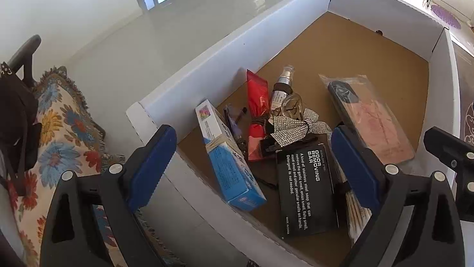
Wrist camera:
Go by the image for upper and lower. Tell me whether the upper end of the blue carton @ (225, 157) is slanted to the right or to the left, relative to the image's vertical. left
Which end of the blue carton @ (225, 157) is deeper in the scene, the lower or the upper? upper
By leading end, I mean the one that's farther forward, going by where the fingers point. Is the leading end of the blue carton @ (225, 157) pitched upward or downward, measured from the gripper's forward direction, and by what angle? 13 degrees up
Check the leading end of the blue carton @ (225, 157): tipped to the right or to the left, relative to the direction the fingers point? left
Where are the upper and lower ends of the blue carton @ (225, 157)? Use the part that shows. (202, 101) and (250, 211)
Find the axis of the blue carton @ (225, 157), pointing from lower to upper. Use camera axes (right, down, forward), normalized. x=-0.34, y=-0.66, z=0.67
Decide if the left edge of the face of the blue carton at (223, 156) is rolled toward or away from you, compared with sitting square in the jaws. away
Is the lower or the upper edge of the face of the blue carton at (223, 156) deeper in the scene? upper
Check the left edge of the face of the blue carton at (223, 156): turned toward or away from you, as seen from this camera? away
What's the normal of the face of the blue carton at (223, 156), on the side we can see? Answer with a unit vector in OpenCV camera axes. x=-0.47, y=-0.52, z=-0.72
